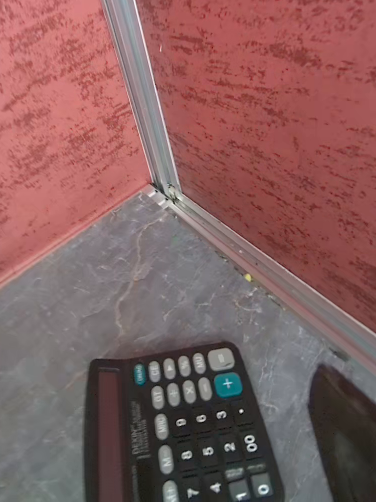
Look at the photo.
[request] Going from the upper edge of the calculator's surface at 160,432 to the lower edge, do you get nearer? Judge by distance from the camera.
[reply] yes
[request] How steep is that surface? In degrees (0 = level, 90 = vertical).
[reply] 8 degrees
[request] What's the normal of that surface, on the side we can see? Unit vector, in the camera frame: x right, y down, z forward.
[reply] (-0.03, -0.67, -0.74)
